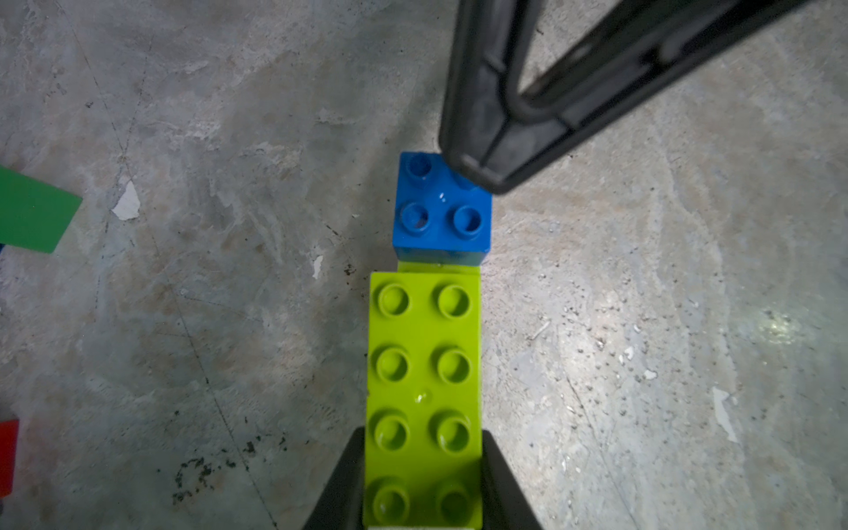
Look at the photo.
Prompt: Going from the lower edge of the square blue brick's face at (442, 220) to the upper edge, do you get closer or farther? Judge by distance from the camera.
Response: farther

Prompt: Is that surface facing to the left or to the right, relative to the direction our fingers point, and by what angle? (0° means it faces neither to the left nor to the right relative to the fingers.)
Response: 2° right

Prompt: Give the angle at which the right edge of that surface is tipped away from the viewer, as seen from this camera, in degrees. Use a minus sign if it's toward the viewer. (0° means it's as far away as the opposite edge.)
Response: 6

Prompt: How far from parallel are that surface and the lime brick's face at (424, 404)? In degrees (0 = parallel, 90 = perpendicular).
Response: 6°

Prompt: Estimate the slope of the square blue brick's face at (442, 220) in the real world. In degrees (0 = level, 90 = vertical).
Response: 7°

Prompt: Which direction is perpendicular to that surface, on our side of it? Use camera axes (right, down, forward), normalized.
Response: x=0.04, y=-0.09, z=-1.00

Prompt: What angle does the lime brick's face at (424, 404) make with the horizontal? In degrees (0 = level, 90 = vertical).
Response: 1°

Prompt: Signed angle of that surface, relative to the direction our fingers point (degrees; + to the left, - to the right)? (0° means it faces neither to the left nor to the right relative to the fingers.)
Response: 1

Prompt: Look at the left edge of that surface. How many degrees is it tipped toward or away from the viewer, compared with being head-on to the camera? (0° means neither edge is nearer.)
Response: 0°

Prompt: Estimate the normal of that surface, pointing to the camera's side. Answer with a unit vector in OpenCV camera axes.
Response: x=0.01, y=-0.19, z=-0.98

